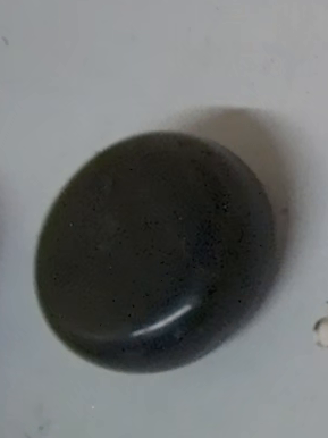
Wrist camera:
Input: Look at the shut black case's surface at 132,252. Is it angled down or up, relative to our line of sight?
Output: Up.
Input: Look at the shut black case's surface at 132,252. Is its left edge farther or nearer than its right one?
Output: Farther.
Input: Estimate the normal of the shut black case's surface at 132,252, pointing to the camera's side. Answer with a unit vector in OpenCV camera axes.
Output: [-0.62, -0.25, -0.74]
